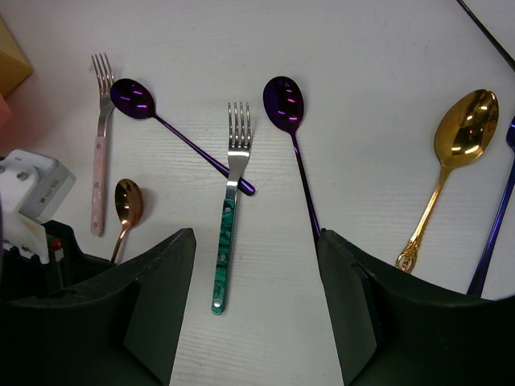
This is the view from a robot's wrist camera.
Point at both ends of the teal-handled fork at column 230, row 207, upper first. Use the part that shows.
column 245, row 103 and column 215, row 314

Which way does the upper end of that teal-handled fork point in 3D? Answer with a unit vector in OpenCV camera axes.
[0.12, -0.98, 0.16]

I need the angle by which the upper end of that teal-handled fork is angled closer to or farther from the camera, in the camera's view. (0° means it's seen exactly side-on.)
7° farther

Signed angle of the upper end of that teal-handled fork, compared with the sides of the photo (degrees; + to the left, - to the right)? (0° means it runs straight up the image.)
-8

